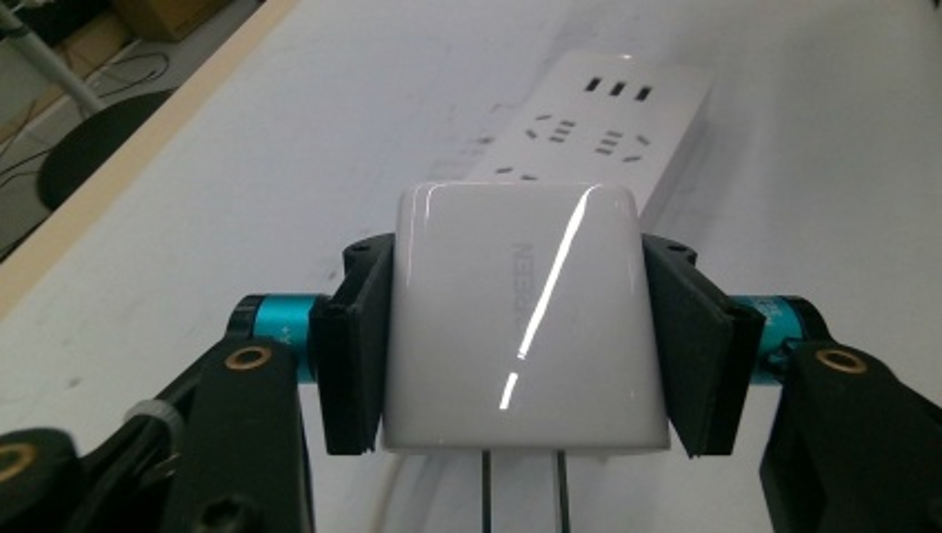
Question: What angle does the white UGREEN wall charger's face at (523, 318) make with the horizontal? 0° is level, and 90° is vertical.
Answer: 18 deg

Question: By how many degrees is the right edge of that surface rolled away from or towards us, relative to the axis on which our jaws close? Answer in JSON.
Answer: {"direction": "towards", "degrees": 2}

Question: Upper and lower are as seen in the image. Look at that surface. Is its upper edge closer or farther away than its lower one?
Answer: farther away

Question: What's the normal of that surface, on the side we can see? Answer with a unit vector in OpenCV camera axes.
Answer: [-0.03, -0.35, -0.94]

